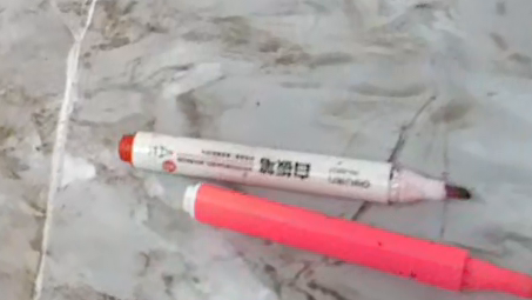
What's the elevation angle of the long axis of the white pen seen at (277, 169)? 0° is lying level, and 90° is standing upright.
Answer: 0 deg
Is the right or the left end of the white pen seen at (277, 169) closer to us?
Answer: the right end
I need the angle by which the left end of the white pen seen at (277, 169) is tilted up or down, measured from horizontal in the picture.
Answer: 8 deg up
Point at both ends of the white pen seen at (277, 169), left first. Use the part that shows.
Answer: (118, 147) and (471, 196)
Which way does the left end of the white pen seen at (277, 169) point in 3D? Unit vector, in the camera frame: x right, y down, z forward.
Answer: (-0.98, -0.11, 0.15)
